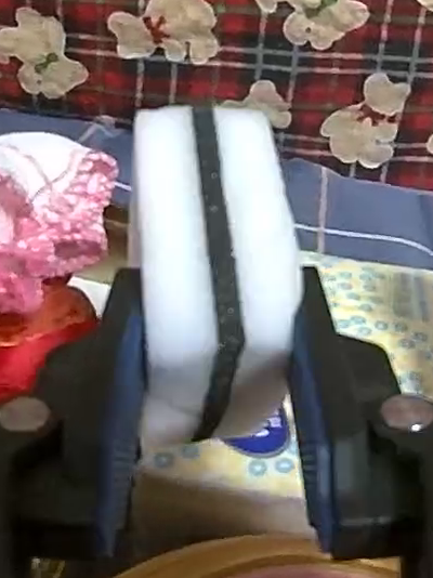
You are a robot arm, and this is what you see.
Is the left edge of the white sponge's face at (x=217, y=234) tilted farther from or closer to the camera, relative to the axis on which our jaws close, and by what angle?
closer by 7°
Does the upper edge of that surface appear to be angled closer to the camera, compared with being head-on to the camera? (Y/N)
N
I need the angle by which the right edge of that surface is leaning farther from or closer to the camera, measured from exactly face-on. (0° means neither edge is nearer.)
farther by 9°
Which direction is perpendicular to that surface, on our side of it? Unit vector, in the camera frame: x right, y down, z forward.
[0.13, -0.46, -0.88]
